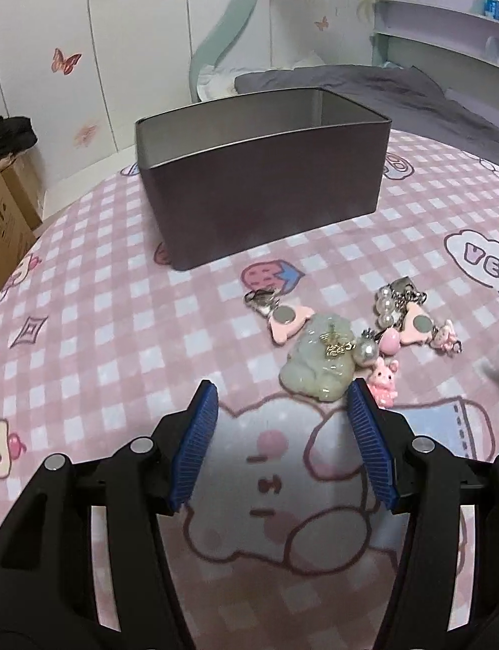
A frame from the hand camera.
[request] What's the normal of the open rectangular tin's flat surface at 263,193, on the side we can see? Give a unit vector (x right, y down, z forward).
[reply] (0.36, 0.76, -0.54)
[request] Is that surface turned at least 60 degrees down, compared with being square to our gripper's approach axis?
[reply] no
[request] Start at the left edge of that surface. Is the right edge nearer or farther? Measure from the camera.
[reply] farther
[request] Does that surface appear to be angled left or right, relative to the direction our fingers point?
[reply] right
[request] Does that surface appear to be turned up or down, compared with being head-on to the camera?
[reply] down
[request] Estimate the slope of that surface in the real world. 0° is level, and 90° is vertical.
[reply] 89 degrees
